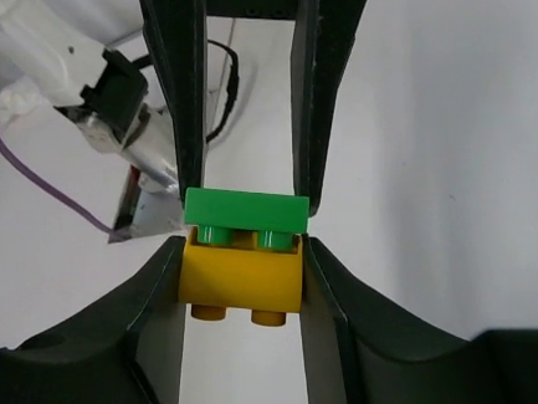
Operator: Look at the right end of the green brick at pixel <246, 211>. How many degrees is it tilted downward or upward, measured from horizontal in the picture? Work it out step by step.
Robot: Ends: right <307, 215>; left <185, 207>
Result: Down by 4°.
